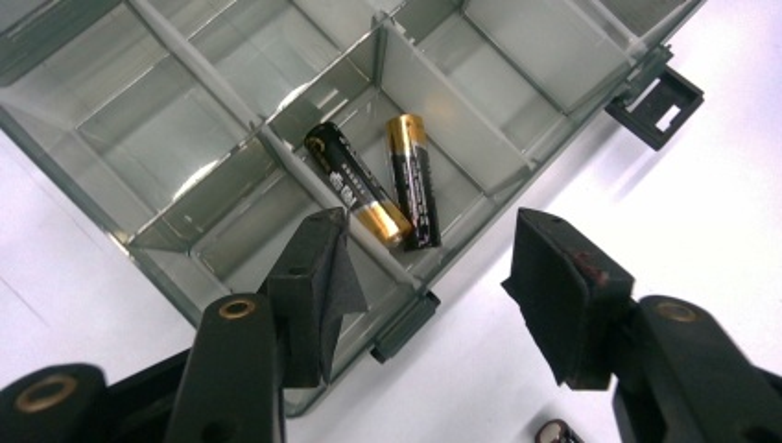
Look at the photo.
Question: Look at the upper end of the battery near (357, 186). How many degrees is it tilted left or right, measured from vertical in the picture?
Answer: left by 38°

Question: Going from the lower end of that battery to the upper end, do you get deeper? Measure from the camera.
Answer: yes

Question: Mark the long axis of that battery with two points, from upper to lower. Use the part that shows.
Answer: (312, 129) and (400, 242)

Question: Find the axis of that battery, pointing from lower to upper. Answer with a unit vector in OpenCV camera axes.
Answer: (-0.60, -0.77, 0.20)

